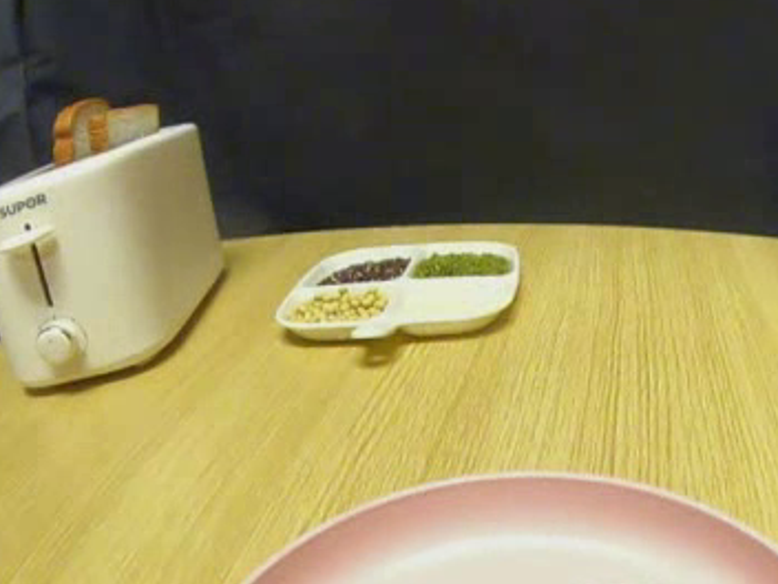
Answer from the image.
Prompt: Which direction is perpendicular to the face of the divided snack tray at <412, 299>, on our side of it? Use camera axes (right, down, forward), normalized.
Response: x=-0.14, y=-0.92, z=-0.36

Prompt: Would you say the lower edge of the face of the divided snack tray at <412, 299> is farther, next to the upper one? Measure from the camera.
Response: No.

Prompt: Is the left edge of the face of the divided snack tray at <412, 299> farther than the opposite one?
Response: Yes.

